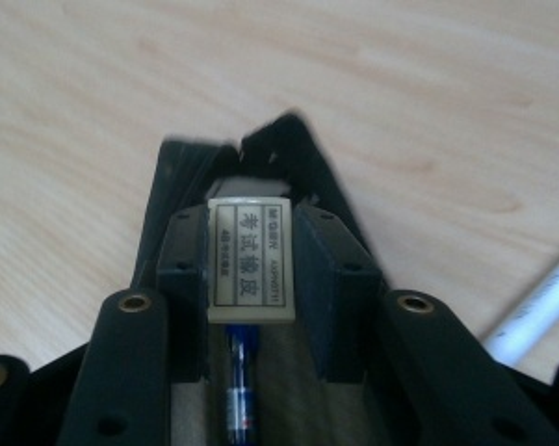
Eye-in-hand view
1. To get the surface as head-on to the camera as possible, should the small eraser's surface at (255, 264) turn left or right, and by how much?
Turn it 7 deg left
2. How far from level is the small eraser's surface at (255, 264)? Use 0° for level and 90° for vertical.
12 deg
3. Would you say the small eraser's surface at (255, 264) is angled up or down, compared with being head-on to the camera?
Up
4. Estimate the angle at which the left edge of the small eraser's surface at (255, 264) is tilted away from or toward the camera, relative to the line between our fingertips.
1 deg toward
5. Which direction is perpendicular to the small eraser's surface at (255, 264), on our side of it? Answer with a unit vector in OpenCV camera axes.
(0.17, -0.40, -0.90)
